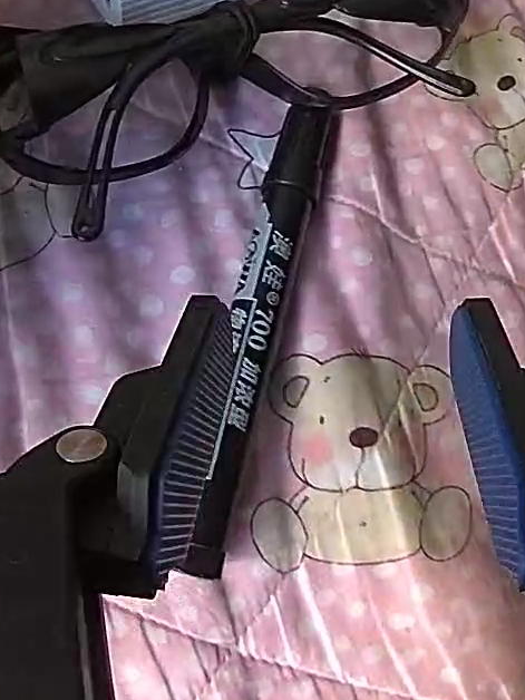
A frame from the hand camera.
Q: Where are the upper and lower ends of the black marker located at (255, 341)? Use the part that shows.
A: (310, 102) and (204, 577)
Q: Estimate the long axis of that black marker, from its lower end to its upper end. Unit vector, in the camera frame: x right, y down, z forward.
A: x=0.21, y=-0.95, z=0.24
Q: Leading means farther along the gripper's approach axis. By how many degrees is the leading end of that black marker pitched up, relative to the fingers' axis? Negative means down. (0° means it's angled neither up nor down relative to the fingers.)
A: 42
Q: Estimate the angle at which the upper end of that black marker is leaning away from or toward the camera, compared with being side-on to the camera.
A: Away by 17°
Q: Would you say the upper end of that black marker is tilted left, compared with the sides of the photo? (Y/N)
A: N
